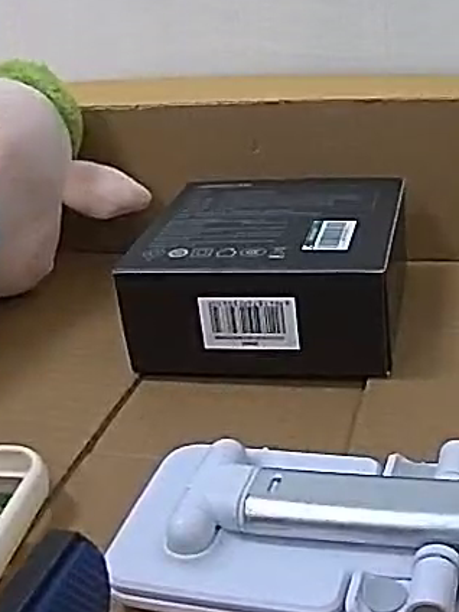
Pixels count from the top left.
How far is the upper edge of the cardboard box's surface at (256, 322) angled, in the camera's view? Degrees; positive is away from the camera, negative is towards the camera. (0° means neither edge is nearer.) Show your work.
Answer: Normal (right, down, forward): [-0.23, 0.44, -0.87]
Result: -28
